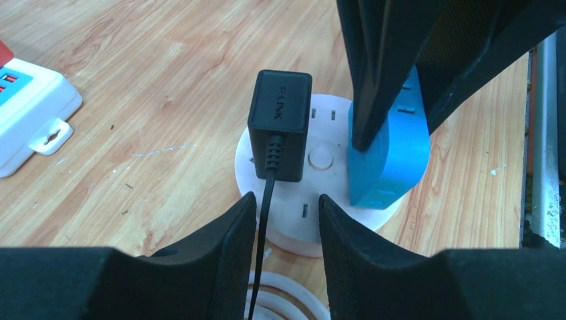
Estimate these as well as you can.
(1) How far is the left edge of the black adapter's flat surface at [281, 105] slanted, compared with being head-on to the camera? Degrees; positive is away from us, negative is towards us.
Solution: 3
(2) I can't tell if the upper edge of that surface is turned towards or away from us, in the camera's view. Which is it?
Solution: Away from us
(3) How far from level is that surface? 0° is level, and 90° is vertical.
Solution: 4°
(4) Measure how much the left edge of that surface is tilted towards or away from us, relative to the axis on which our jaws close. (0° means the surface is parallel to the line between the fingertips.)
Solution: Away from us by 1°
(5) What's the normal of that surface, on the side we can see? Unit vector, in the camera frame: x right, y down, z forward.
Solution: x=-0.03, y=-0.45, z=-0.89
